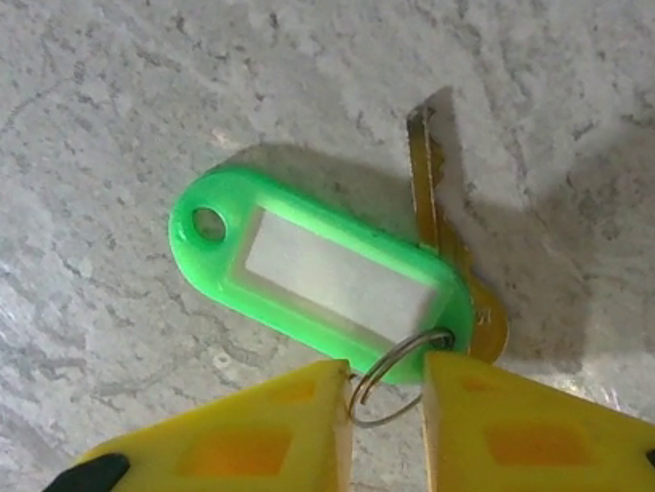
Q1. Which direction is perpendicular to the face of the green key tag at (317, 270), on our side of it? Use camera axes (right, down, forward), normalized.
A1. [-0.26, 0.38, -0.89]

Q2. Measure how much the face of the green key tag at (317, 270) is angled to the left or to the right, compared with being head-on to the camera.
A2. to the left by 17 degrees

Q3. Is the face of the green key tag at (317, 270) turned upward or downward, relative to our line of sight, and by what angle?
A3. downward by 25 degrees

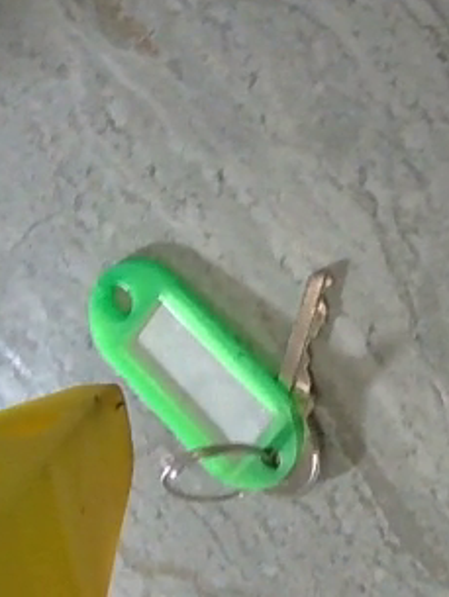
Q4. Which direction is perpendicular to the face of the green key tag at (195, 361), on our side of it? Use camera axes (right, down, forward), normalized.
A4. [-0.55, 0.38, -0.74]

